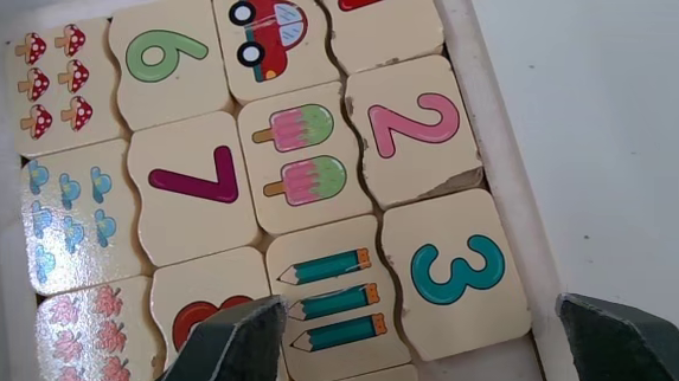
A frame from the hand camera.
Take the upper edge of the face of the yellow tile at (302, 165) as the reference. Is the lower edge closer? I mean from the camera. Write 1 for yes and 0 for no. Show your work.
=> Normal (right, down, forward): x=-0.11, y=-0.33, z=-0.94
Result: 1
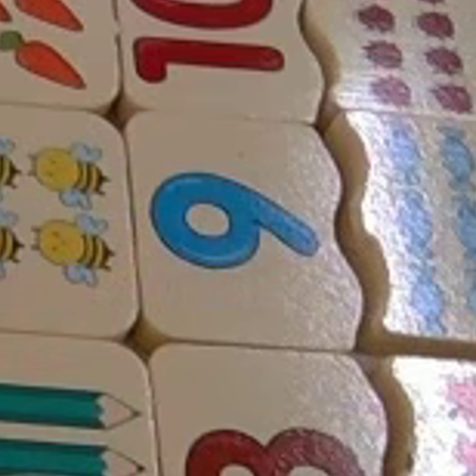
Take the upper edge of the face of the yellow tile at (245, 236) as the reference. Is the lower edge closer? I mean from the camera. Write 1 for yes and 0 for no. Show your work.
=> Normal (right, down, forward): x=0.39, y=-0.57, z=-0.72
Result: 1
